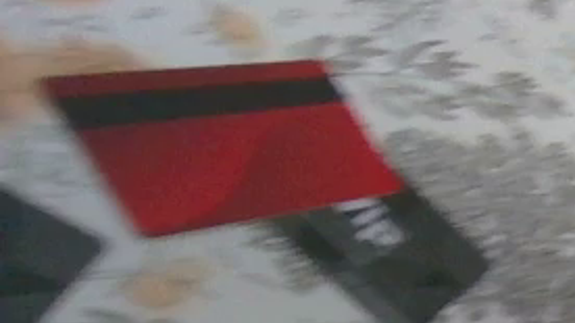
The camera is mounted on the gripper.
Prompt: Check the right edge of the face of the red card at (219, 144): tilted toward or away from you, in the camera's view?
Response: away

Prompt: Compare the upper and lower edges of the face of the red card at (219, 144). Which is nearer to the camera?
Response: lower

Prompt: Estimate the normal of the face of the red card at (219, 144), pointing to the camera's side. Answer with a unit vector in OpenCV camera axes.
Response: x=0.19, y=-0.51, z=-0.84

